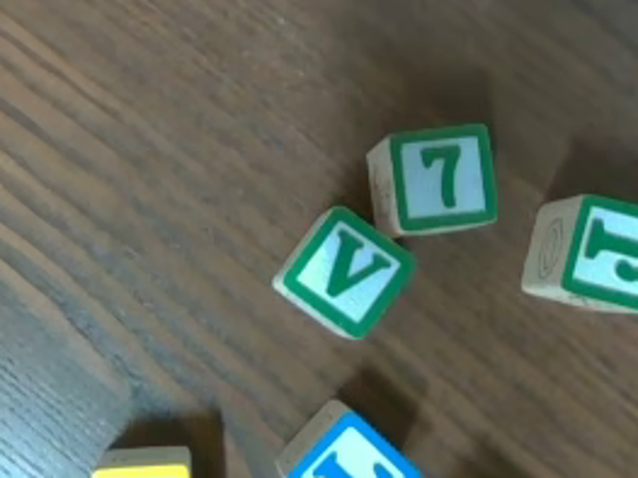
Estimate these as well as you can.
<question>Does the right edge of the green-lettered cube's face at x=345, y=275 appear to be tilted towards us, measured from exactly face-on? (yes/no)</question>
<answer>No.</answer>
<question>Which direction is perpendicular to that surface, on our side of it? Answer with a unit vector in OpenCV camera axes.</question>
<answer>x=0.14, y=-0.07, z=-0.99</answer>
